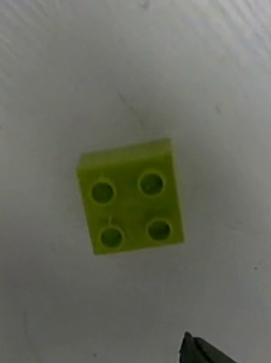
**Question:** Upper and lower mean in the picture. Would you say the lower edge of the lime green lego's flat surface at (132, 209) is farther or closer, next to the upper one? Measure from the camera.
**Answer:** Farther

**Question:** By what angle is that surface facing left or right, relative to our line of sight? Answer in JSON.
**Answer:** {"direction": "left", "degrees": 1}

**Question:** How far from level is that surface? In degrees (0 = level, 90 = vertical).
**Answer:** 1 degree

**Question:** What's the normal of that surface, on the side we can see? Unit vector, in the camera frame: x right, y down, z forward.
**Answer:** [-0.02, 0.29, -0.96]

